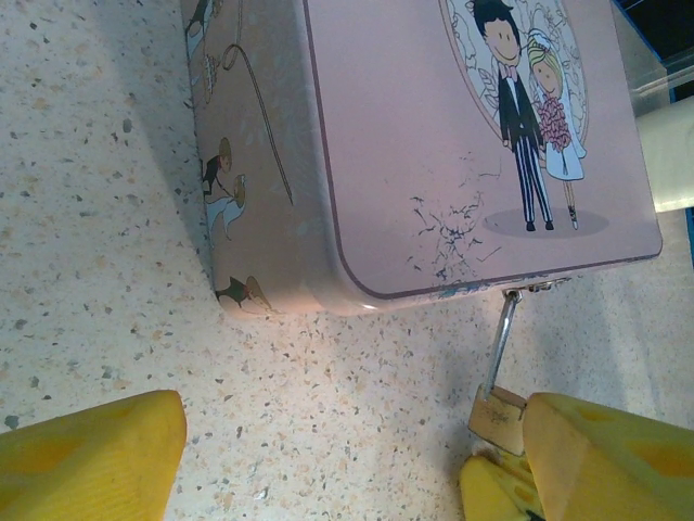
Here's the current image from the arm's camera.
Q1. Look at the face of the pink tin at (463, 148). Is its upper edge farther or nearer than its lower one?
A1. Farther

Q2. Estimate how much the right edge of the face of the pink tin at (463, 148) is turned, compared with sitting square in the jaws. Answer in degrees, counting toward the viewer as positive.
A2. -38

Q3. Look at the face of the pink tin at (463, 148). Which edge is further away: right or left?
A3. Right

